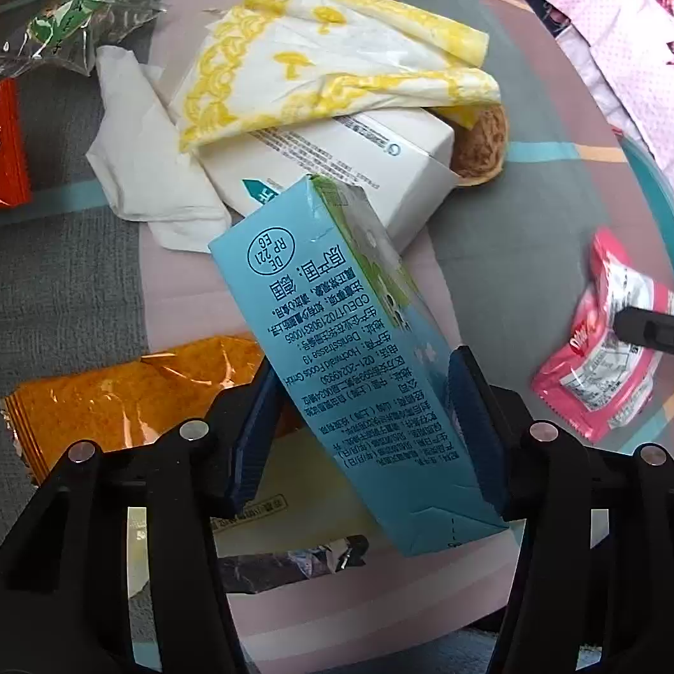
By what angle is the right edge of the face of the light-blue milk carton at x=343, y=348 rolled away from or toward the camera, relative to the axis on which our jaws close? 9° toward
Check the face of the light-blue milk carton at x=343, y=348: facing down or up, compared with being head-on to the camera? Down
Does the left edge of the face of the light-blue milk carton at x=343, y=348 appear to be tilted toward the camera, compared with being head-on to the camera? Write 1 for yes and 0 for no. 0
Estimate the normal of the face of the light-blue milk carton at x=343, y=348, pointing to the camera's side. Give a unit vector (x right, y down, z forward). (-0.21, 0.33, -0.92)
